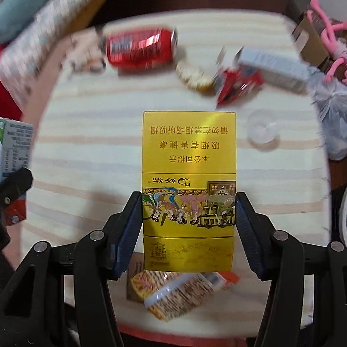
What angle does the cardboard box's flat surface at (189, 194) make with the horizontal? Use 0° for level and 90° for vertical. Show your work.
Normal (right, down, forward): [-0.08, 0.04, -1.00]
Up: [-0.19, -0.21, -0.96]
Result: 16°
